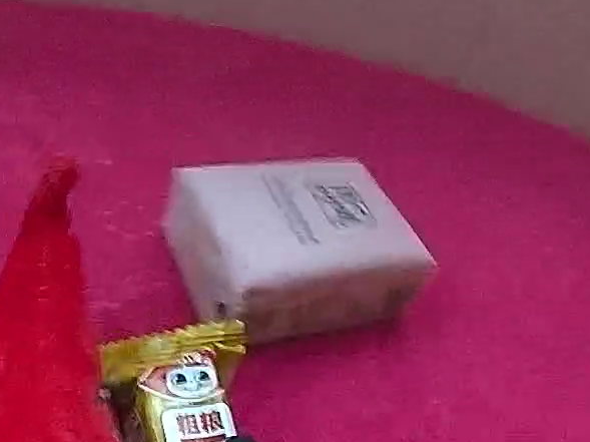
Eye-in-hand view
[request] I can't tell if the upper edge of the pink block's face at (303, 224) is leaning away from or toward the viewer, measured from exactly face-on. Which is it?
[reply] away
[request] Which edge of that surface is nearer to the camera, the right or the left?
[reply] left
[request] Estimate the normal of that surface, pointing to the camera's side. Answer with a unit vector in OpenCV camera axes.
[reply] (0.33, -0.69, -0.64)
